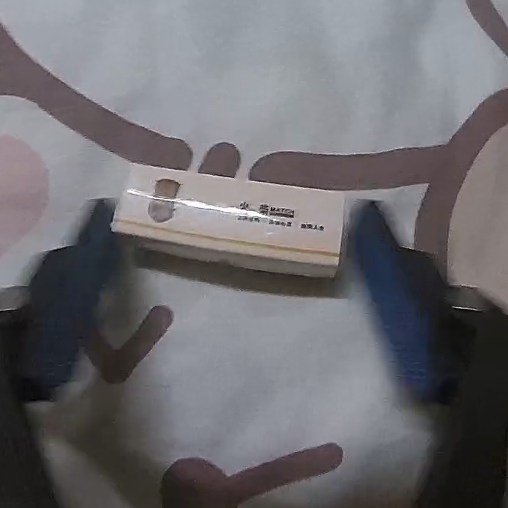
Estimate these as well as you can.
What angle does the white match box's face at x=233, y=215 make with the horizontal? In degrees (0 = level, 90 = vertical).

1°

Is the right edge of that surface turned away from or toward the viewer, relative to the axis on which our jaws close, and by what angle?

1° toward the viewer

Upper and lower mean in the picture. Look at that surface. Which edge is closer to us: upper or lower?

the lower edge

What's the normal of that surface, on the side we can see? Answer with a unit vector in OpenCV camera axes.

x=0.02, y=-0.19, z=-0.98

